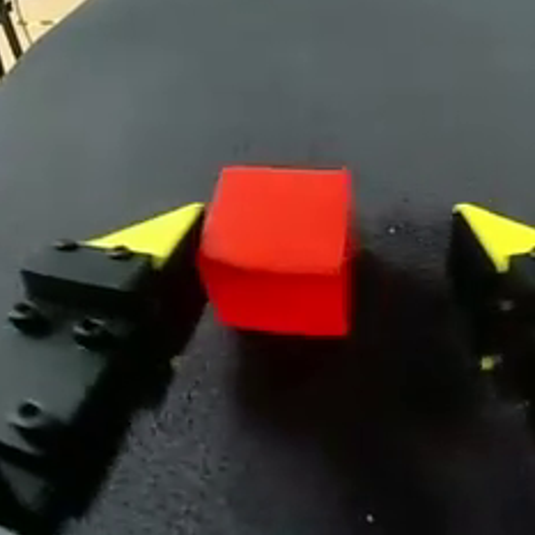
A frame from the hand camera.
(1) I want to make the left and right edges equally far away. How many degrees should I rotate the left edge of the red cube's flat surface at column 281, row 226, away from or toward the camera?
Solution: Turn it 9 deg toward the camera.
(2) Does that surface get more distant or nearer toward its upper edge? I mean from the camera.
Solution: More distant.
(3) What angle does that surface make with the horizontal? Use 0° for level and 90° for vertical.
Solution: 2 deg.
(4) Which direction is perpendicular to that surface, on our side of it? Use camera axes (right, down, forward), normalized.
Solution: [-0.14, -0.54, -0.83]
